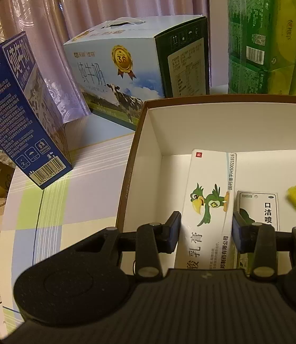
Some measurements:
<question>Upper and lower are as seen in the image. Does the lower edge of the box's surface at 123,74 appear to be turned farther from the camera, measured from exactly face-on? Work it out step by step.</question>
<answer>Normal (right, down, forward): [-0.60, 0.73, -0.32]
Result: Yep</answer>
